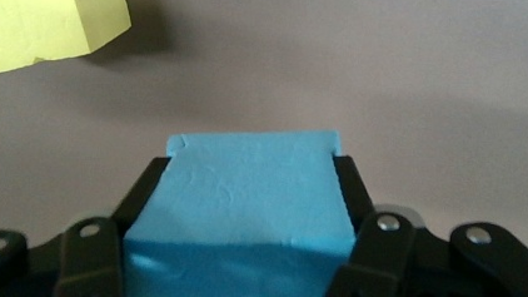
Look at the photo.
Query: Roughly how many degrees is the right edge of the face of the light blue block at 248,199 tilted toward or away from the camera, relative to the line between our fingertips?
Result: 0 degrees
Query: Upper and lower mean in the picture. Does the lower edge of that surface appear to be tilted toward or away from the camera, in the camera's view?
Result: toward
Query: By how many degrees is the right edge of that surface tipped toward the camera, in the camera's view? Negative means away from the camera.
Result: 4
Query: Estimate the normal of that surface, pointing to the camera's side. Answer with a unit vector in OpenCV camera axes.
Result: x=-0.03, y=-0.89, z=-0.46
